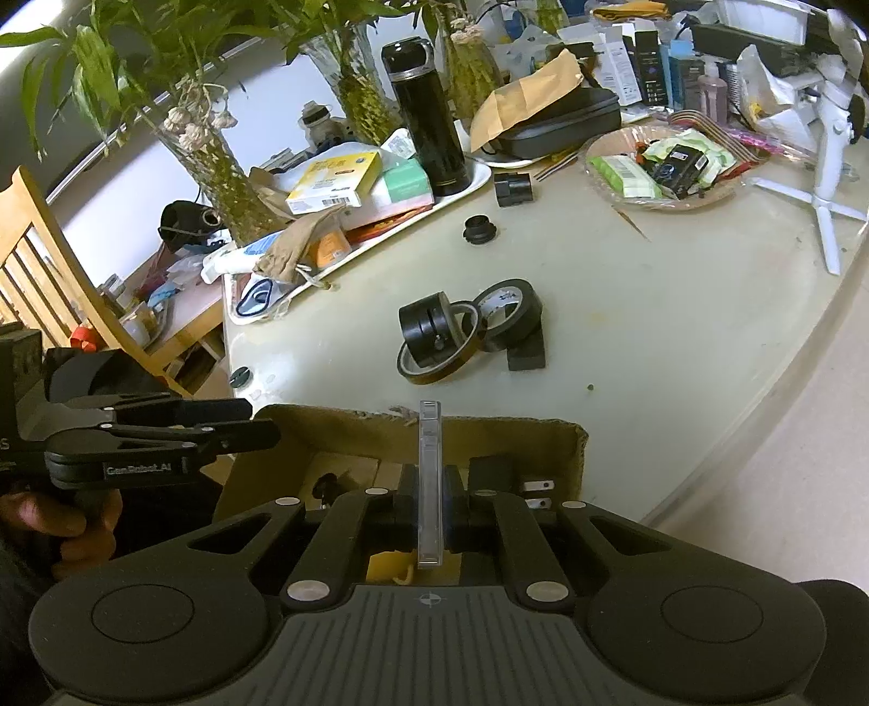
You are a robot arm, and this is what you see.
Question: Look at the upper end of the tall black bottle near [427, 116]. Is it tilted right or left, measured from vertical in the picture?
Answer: Left.

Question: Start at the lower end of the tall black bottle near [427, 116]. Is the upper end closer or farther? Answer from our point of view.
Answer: Closer.

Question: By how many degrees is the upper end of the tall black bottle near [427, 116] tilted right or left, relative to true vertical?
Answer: 0 deg.

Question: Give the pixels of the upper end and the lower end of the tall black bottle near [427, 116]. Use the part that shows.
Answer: [398, 40] and [455, 194]

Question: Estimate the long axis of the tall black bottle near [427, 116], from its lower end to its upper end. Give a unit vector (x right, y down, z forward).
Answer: [-0.30, -0.64, -0.71]

